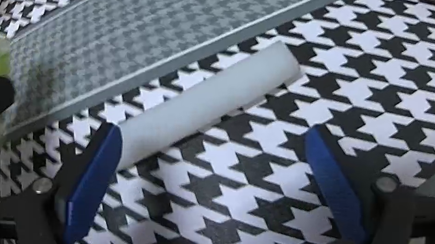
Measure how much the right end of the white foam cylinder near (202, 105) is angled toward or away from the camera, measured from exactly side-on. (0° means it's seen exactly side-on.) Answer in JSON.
{"direction": "toward", "degrees": 4}

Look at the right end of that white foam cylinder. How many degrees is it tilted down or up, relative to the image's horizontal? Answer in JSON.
{"direction": "up", "degrees": 30}

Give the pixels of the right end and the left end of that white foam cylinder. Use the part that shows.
(291, 52) and (111, 154)

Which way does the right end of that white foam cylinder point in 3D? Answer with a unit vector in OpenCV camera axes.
[0.87, -0.50, -0.04]

